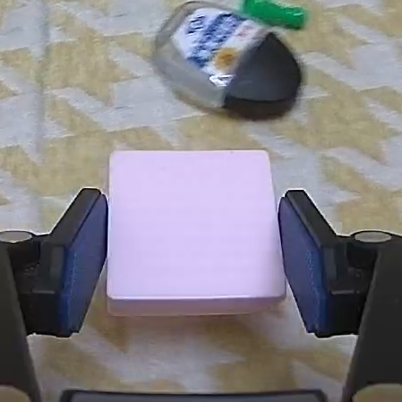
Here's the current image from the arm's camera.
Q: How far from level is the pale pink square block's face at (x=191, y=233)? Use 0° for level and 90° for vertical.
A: 2 degrees.
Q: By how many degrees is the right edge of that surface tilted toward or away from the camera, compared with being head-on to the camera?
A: Away by 2 degrees.
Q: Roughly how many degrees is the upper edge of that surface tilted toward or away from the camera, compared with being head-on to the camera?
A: Away by 25 degrees.
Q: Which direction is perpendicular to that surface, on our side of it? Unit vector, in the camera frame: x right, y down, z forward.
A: (0.05, -0.46, -0.89)
